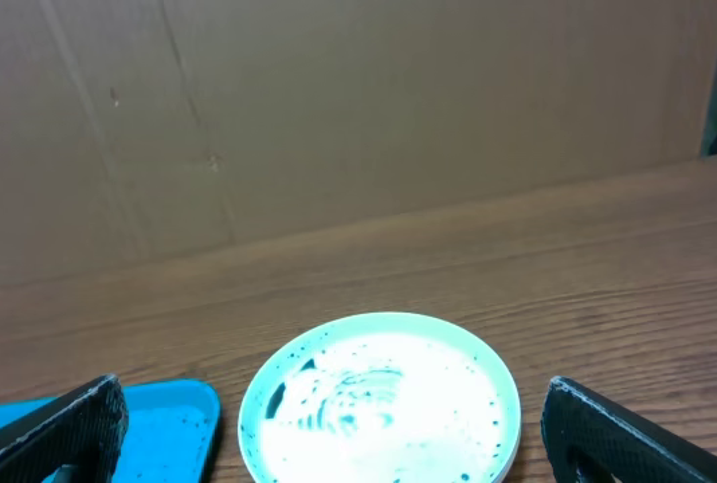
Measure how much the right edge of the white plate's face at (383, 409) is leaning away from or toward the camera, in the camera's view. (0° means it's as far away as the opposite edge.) toward the camera by 8 degrees
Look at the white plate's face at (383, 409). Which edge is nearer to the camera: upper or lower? the lower edge
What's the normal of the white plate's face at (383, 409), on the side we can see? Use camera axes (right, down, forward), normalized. (-0.14, -0.88, -0.46)
